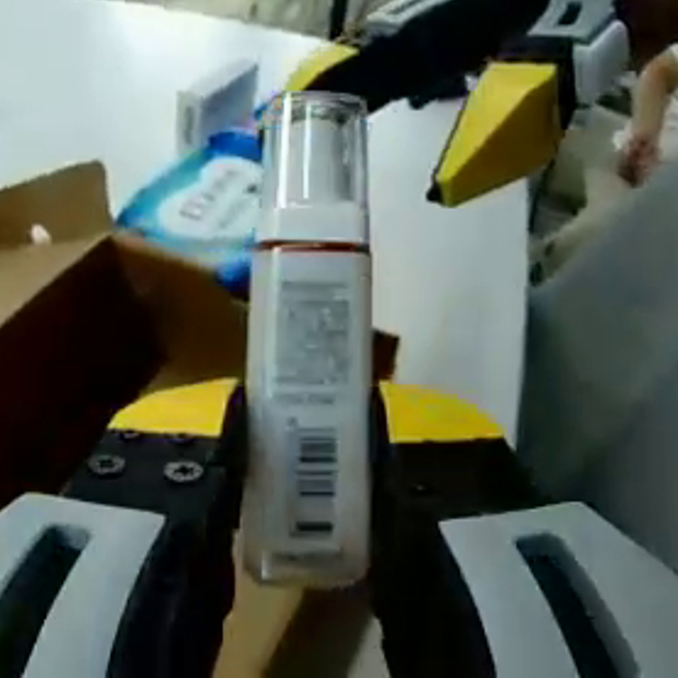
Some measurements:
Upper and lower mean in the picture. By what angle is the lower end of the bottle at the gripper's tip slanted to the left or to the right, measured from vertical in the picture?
2 deg left
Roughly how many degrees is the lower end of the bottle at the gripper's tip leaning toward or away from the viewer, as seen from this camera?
5 deg toward
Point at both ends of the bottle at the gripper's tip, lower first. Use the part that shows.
x=301, y=588 and x=315, y=92
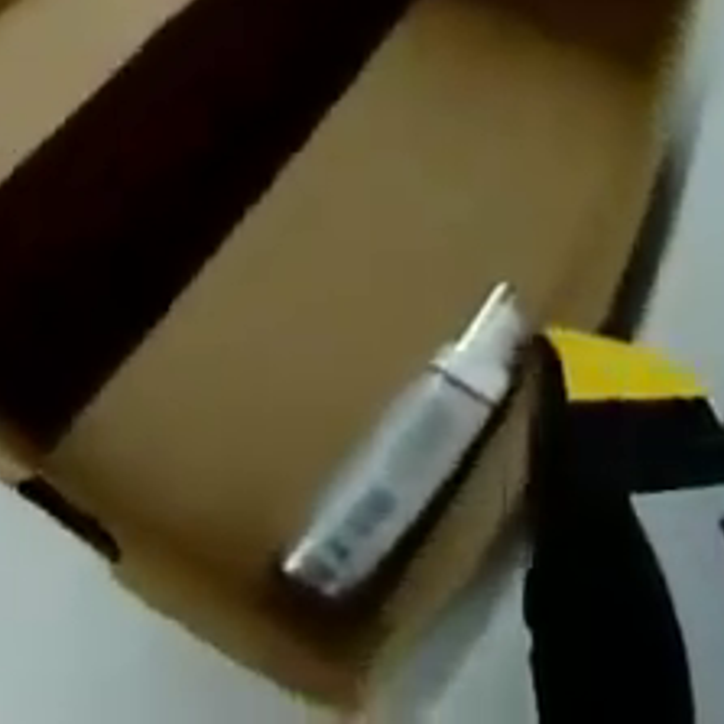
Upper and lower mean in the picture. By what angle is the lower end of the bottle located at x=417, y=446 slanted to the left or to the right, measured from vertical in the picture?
38 deg left
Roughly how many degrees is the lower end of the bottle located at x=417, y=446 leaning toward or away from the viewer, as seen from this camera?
14 deg toward
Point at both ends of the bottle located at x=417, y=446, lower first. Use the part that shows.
x=298, y=585 and x=522, y=295
